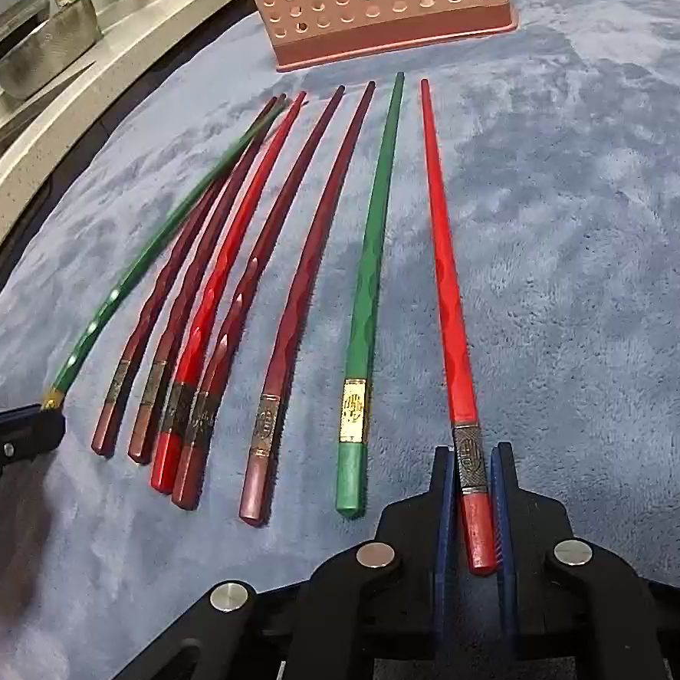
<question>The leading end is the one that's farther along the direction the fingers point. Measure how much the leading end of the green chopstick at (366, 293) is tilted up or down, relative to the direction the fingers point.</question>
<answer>Up by 43 degrees</answer>
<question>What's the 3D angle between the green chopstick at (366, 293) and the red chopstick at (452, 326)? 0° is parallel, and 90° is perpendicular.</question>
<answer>5 degrees</answer>
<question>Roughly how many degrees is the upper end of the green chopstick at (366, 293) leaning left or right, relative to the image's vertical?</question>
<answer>Right by 7 degrees</answer>
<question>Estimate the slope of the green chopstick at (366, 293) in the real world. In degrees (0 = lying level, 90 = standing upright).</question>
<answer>1 degree</answer>
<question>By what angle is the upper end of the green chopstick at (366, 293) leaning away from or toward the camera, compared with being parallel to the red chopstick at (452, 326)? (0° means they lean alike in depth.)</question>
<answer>Toward by 2 degrees</answer>
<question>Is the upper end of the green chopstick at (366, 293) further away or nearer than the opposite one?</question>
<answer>Further away</answer>
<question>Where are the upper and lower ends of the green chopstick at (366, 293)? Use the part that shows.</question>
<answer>(402, 72) and (348, 517)</answer>
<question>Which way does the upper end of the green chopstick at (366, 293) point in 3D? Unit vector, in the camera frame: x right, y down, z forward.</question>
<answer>x=0.11, y=-0.84, z=0.54</answer>
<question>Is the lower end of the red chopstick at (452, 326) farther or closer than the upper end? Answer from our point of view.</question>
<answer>Closer</answer>
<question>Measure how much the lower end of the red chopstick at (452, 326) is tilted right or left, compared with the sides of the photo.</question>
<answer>Right by 7 degrees</answer>
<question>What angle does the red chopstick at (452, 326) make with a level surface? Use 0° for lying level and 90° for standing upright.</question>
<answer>1 degree</answer>
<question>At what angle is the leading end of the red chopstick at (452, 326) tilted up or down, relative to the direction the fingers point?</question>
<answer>Up by 42 degrees</answer>
